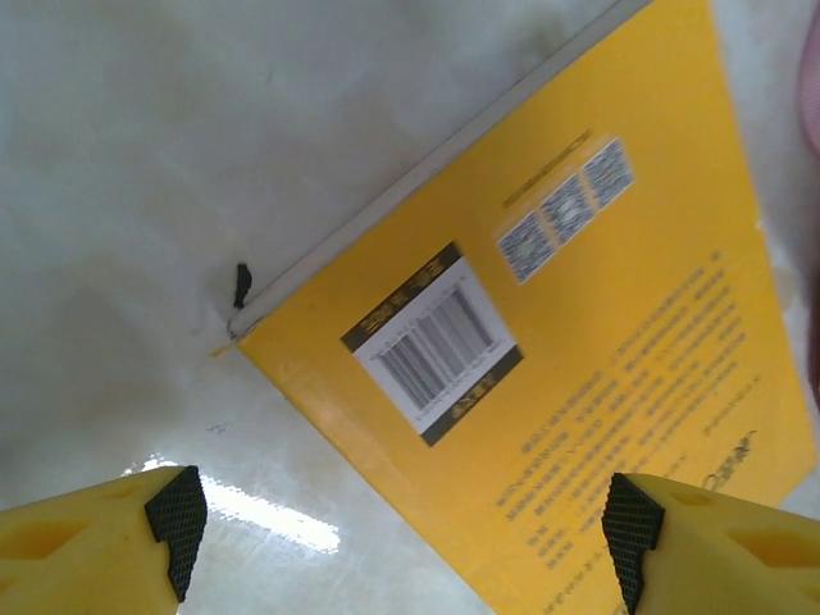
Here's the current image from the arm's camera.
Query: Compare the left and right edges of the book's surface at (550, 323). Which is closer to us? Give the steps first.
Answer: Normal (right, down, forward): x=0.44, y=0.22, z=-0.87
Result: left
